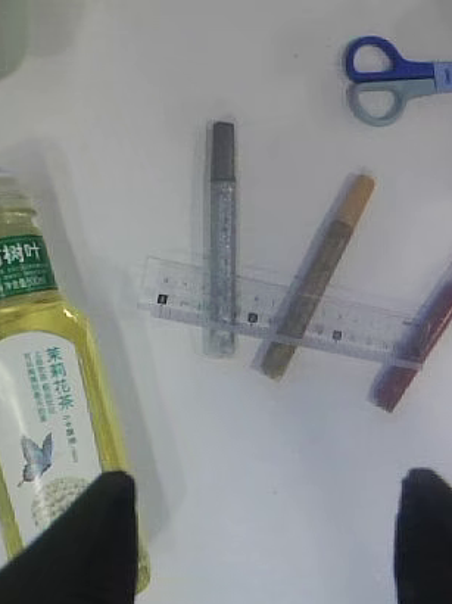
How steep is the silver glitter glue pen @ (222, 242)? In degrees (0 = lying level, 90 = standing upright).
1°
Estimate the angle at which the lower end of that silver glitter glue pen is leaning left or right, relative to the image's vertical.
left by 1°
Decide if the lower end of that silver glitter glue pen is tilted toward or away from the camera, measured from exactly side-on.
toward
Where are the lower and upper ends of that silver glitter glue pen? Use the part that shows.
(221, 357) and (223, 123)
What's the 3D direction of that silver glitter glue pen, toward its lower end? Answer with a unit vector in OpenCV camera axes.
[-0.01, 1.00, -0.10]
